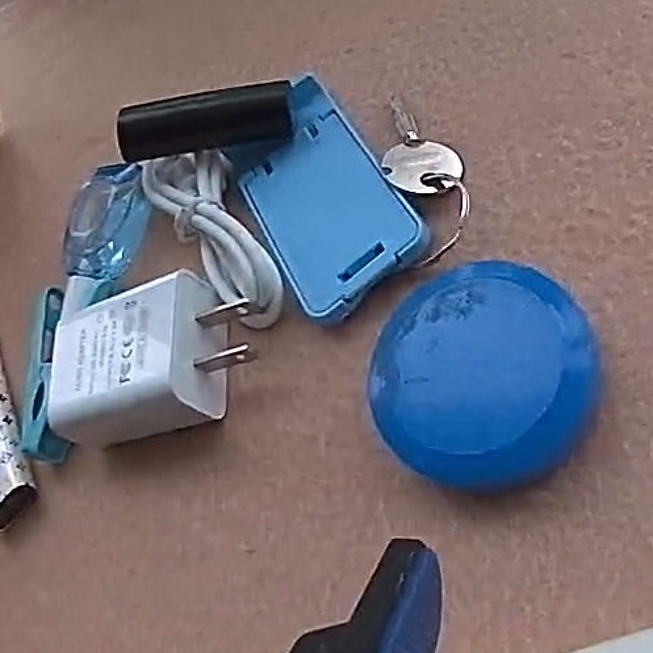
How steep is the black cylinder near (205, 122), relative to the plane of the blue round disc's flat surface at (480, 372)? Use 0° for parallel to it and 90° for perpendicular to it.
20°

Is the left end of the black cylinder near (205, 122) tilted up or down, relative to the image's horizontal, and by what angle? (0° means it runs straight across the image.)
Down by 9°

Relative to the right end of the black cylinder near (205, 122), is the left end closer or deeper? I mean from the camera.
Deeper

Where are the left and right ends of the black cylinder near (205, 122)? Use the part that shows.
(116, 137) and (294, 109)

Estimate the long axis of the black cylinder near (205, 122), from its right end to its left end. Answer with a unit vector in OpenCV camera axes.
x=-0.99, y=0.12, z=0.12

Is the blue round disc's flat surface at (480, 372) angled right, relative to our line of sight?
No

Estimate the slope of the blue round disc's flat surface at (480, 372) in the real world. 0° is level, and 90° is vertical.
1°

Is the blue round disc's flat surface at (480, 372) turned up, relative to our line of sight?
Yes

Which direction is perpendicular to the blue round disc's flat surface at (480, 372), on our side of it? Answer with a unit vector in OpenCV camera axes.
x=-0.49, y=-0.39, z=-0.79

